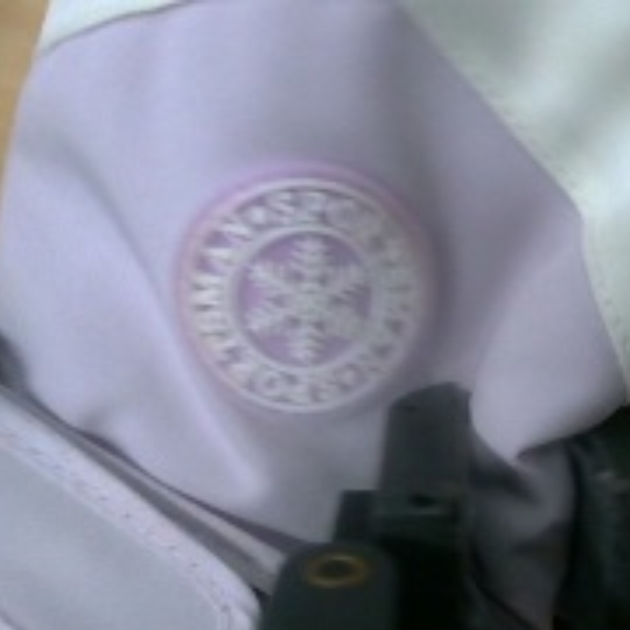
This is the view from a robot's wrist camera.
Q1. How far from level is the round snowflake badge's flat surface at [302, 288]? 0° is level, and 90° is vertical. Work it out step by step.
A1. Normal (right, down, forward): (-0.11, 0.21, -0.97)
Up: (-0.52, -0.40, -0.75)
Result: 45°

